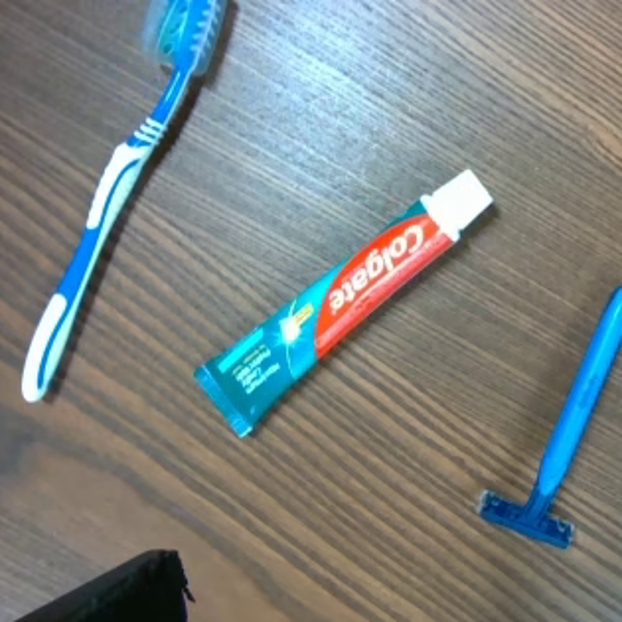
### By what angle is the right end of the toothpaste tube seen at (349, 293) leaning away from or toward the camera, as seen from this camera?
18° toward the camera

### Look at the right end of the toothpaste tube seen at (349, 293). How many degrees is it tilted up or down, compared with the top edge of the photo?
40° up

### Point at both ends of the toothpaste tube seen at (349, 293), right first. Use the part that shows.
(480, 184) and (212, 409)

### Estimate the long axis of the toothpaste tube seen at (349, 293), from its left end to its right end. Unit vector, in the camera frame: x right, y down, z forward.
x=0.71, y=-0.62, z=-0.34

